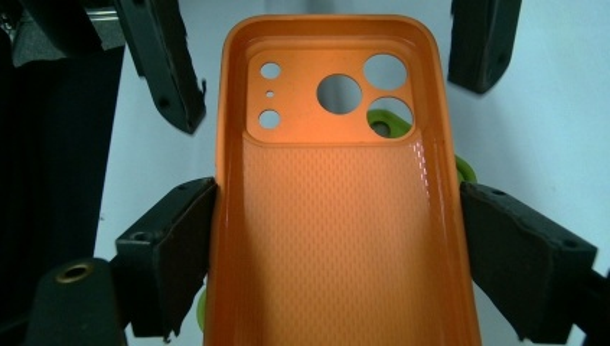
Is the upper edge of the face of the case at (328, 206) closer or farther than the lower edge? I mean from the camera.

Farther

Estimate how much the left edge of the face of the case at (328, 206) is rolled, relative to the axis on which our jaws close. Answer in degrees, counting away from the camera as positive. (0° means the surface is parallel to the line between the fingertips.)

-1

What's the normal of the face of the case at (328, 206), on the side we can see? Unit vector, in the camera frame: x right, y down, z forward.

[0.03, -0.28, -0.96]

